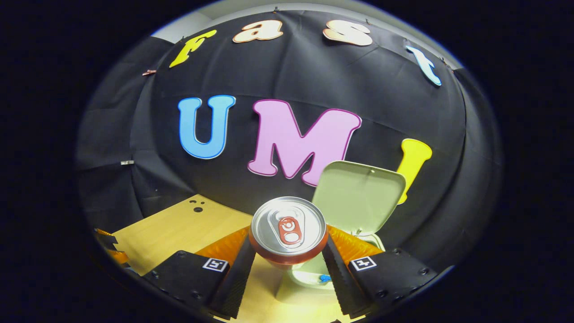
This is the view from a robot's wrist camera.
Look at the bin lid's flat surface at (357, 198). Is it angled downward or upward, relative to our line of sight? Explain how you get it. Normal (right, down, forward): [-0.24, 0.20, -0.95]
Result: Downward.
